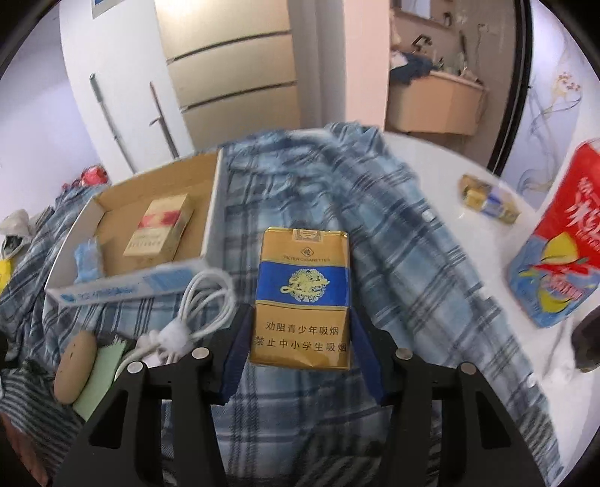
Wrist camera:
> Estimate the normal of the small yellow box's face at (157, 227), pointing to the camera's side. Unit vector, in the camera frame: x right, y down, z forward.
[-0.07, -0.64, -0.76]
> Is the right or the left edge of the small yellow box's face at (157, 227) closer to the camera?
The right edge.
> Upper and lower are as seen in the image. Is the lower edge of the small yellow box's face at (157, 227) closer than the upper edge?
Yes.
